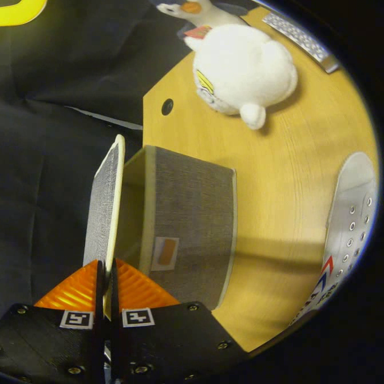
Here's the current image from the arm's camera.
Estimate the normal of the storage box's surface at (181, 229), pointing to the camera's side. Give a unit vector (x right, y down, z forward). x=0.73, y=-0.14, z=-0.67
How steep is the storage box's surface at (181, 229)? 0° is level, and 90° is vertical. 88°
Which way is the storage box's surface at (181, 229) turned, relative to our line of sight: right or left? right
